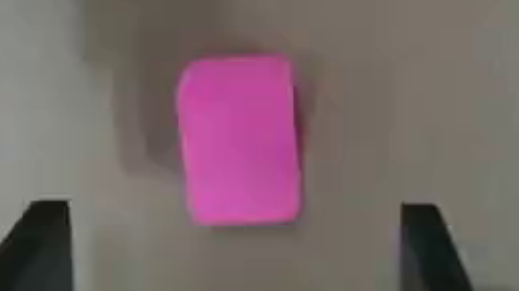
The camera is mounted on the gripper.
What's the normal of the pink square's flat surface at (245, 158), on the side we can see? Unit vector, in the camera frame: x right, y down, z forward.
x=-0.05, y=0.39, z=-0.92

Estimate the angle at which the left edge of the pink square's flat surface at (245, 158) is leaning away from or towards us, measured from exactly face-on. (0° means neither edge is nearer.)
away from us by 4 degrees

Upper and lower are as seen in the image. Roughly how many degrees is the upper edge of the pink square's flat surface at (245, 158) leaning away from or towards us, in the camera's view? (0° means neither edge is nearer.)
towards us by 24 degrees

